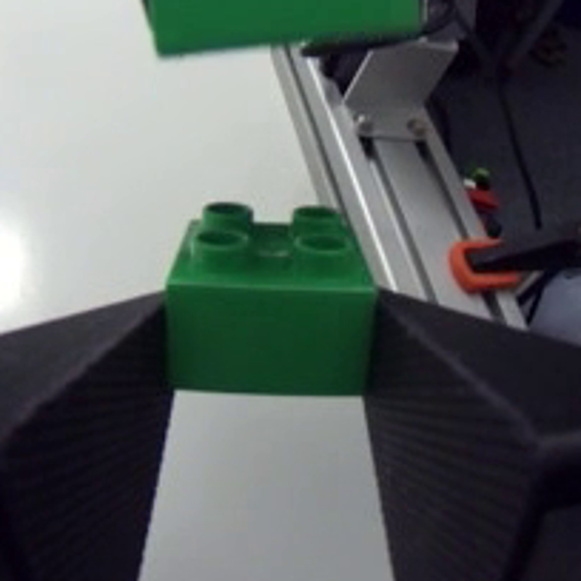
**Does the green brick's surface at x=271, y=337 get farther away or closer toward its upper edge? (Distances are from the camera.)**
closer

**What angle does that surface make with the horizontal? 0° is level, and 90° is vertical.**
59°

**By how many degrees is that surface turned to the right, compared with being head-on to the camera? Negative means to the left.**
0

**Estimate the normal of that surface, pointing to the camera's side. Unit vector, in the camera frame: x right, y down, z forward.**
(0.02, 0.44, -0.90)

